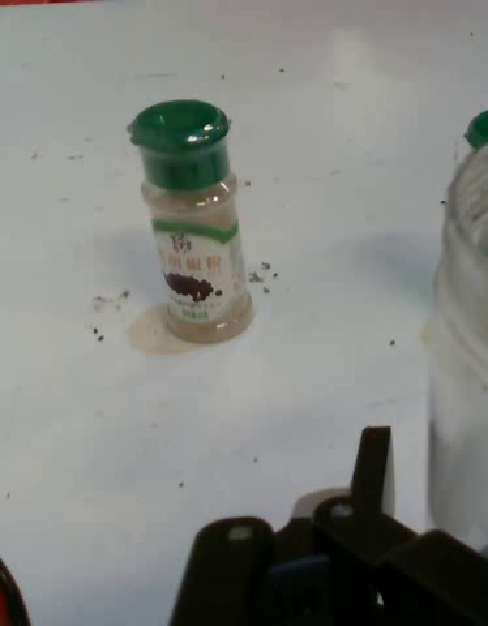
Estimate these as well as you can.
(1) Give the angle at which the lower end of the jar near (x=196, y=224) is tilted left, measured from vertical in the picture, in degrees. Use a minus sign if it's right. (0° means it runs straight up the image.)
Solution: -10
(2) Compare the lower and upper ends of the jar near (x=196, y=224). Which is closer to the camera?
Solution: upper
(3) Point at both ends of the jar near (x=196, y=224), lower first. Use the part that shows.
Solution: (x=217, y=342) and (x=173, y=101)
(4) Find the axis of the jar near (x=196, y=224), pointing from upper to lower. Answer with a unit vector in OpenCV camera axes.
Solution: x=0.11, y=0.78, z=0.62
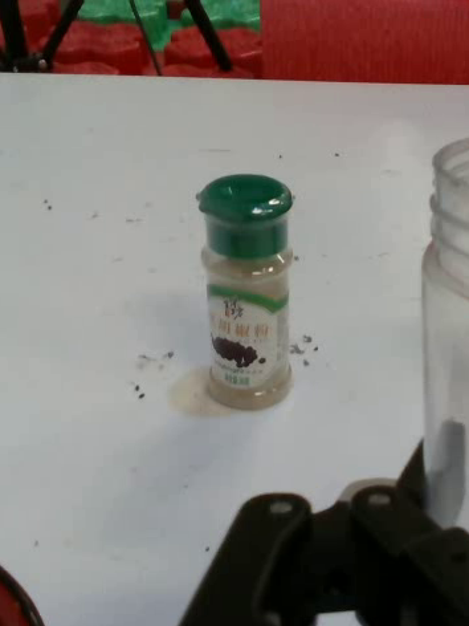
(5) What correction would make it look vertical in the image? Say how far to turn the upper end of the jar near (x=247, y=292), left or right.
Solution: turn it 3 deg right
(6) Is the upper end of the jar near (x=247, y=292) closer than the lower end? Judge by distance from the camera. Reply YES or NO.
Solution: YES
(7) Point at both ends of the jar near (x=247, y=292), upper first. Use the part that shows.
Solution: (x=242, y=175) and (x=252, y=408)
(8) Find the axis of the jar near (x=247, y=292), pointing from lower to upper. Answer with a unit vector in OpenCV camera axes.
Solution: x=-0.04, y=-0.84, z=-0.55
